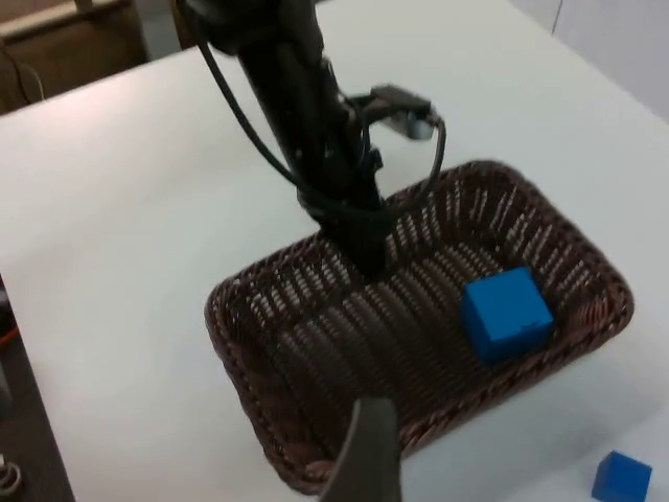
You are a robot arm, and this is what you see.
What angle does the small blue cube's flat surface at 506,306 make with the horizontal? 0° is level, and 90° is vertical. 1°
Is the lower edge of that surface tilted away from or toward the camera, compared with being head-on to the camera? toward the camera
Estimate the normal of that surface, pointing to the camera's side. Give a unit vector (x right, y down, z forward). (-0.03, -0.61, -0.79)
